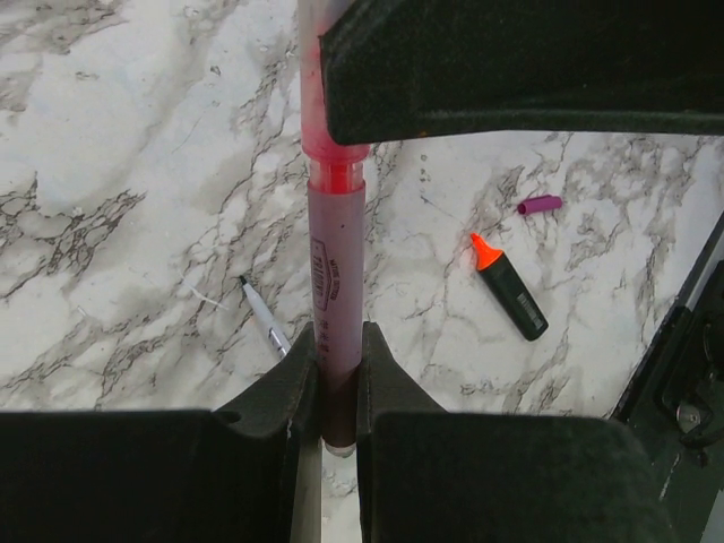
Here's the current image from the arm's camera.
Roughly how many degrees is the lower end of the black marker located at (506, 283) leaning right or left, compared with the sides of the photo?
right by 33 degrees
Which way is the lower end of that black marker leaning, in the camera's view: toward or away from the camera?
away from the camera
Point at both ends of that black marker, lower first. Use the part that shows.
(540, 336) and (473, 233)
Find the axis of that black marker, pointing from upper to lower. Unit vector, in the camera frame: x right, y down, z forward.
[0.57, 0.82, 0.07]
